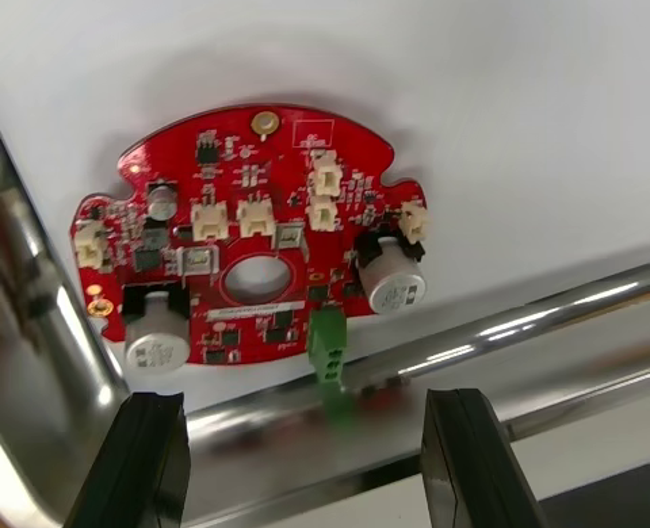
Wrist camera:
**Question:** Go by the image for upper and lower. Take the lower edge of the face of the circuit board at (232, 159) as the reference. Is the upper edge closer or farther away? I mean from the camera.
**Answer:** Closer.

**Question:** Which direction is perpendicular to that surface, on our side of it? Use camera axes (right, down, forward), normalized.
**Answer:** [0.23, 0.69, -0.69]

